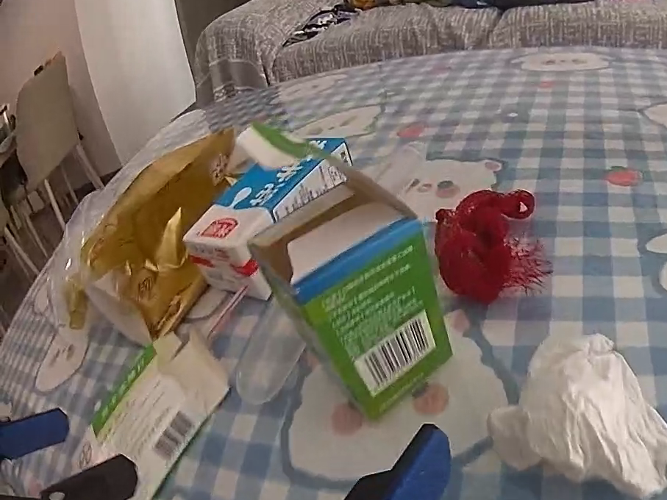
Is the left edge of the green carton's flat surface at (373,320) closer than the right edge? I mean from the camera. yes
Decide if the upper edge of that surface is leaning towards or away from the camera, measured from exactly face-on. towards the camera
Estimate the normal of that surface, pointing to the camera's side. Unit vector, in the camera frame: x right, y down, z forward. [0.40, 0.40, -0.83]
